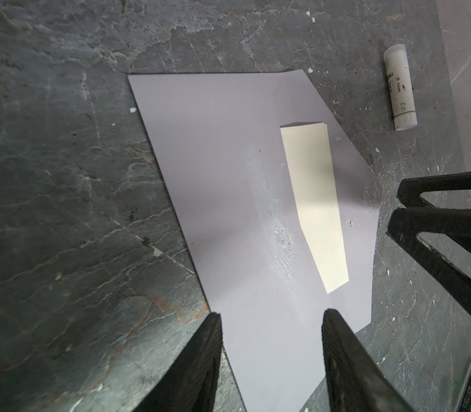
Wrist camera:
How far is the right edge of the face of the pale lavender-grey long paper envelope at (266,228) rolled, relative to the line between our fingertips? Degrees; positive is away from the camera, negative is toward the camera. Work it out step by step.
Normal (right, down, forward): (0.48, -0.07, -0.88)
Line between the fingertips: (0.99, 0.00, -0.15)
Result: 37
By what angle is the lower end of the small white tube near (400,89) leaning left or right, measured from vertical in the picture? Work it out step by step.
Ends: lower (405,129); upper (393,45)
Result: Right by 8°.
